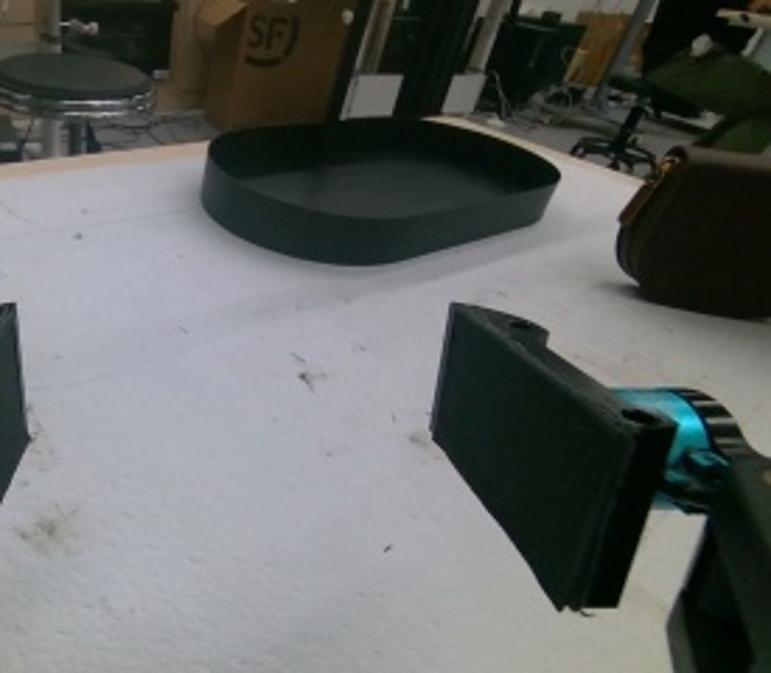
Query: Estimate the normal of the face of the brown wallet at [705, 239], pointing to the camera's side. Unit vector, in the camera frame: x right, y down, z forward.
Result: [0.01, 0.53, -0.85]
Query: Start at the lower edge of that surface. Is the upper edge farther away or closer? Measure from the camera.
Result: Closer.
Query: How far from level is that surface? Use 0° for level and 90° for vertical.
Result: 90°.
